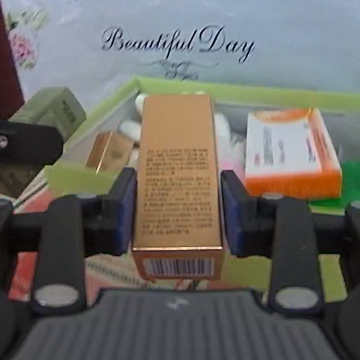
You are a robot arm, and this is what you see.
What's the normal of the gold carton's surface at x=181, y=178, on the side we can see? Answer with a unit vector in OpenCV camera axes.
x=-0.06, y=-0.63, z=-0.77
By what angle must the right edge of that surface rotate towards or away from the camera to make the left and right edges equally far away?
Turn it 4 degrees away from the camera.
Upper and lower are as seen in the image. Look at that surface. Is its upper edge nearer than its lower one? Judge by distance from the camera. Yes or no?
No.
